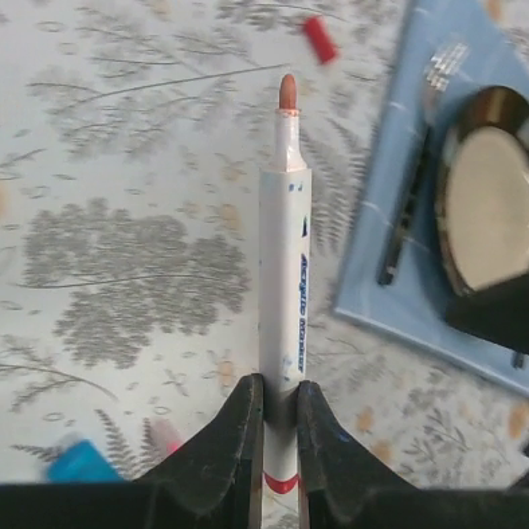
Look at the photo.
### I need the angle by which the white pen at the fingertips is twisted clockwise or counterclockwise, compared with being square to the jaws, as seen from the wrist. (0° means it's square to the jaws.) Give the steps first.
Ends: upper (288, 74); lower (279, 493)
Axis, lower to upper (right, down, forward): [0.01, -0.97, -0.24]
Fingers: [0.03, -0.69, 0.72]
Result: Clockwise by 1°

